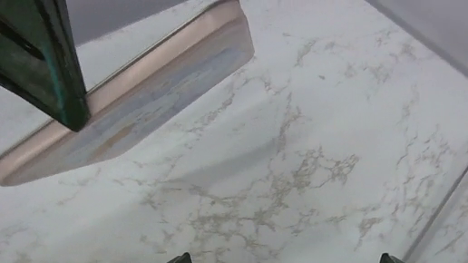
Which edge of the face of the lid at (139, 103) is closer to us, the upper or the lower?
the upper edge

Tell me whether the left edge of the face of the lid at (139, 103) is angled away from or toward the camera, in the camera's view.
toward the camera

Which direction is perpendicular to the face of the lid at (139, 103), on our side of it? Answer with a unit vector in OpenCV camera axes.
(0.55, 0.83, -0.09)

